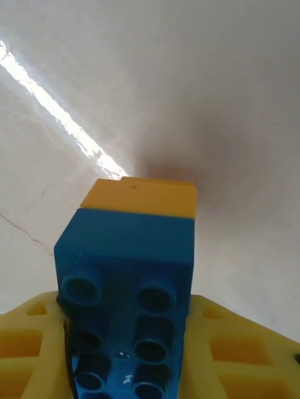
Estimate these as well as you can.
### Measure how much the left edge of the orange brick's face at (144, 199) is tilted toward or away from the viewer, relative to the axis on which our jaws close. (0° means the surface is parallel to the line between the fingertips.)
0°

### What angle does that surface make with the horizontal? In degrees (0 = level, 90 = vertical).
90°

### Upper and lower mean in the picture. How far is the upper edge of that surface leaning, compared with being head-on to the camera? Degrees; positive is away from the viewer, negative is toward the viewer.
62

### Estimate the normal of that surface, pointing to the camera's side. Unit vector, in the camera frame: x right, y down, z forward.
(0.04, -0.88, -0.47)

